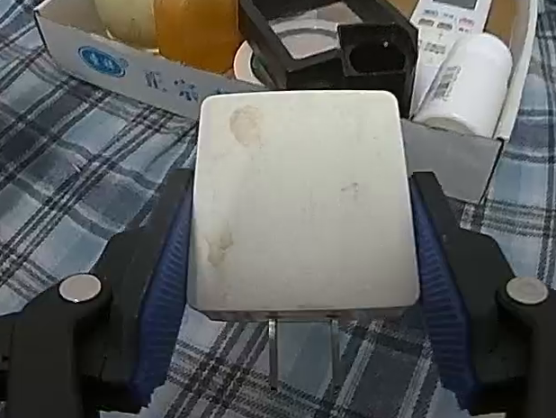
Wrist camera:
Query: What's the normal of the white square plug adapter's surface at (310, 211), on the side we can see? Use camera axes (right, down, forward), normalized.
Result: x=-0.09, y=-0.30, z=-0.95
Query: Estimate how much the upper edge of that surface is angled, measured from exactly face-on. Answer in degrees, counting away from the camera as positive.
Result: 17
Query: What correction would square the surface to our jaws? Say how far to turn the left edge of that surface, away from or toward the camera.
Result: turn it 4° toward the camera
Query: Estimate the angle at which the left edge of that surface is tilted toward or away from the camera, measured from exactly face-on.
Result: 2° away
